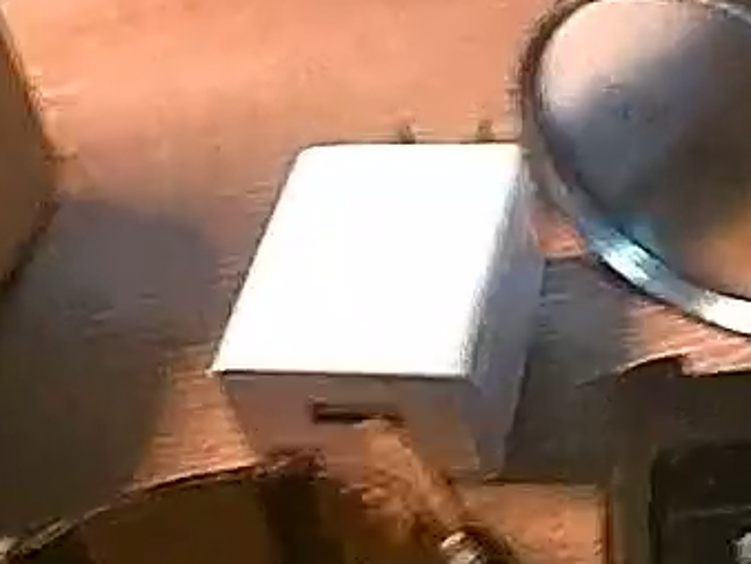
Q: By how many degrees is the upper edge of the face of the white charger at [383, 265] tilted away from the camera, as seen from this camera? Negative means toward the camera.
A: 45
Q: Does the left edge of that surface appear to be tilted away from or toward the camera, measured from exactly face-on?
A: Away
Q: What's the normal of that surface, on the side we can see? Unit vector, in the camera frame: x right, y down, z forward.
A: [-0.26, -0.67, -0.69]
